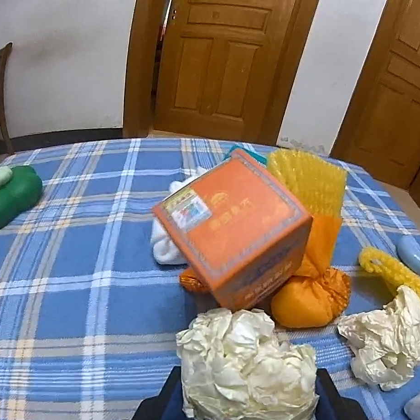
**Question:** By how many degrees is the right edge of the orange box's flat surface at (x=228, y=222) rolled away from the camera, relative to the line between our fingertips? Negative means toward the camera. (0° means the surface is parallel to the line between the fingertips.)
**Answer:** -1

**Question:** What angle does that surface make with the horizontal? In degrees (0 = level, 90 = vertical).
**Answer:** 30°

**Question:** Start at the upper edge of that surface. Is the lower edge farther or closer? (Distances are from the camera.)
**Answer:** closer

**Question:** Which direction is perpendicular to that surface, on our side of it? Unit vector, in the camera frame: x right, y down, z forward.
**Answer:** [-0.14, -0.49, -0.86]

